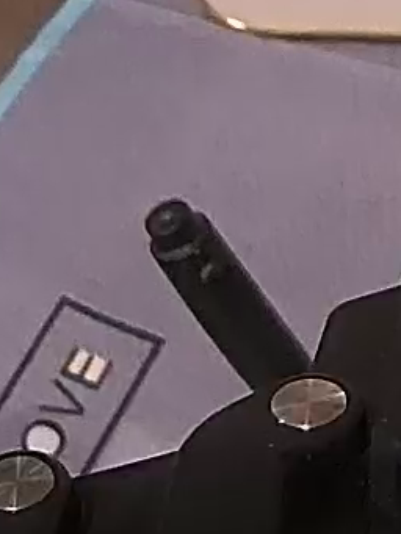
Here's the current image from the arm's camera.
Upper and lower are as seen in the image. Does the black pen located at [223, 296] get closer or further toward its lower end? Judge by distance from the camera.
Further.
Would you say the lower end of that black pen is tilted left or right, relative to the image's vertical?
Right.
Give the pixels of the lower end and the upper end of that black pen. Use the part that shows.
[292, 385] and [156, 203]
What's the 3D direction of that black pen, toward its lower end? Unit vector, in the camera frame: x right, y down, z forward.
x=0.50, y=0.69, z=0.52
